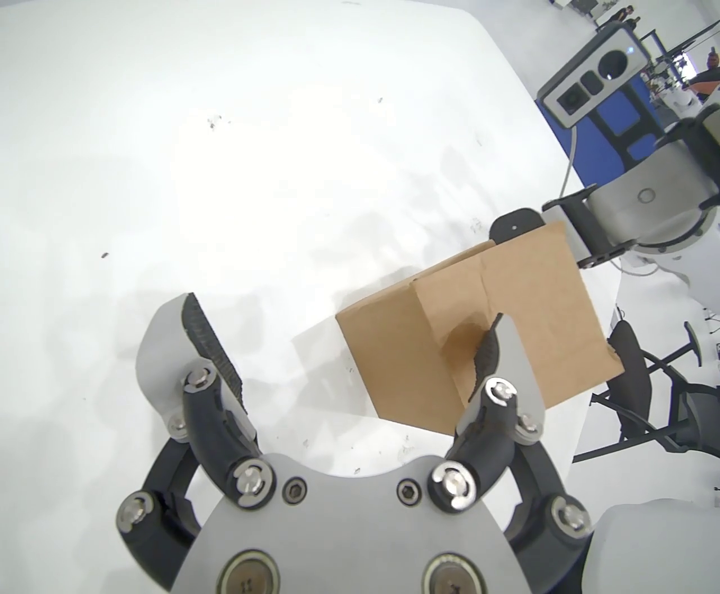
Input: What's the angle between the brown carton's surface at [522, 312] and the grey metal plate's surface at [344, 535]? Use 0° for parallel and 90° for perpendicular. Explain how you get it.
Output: Normal (right, down, forward): (0.10, -0.01, -0.99)
Other normal: (0.05, -0.74, -0.68)
Result: 47 degrees
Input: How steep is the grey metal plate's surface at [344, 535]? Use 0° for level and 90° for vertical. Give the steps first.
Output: Normal (right, down, forward): (0.05, -0.74, -0.68)
Up: (0.50, -0.24, -0.83)
Result: 40 degrees
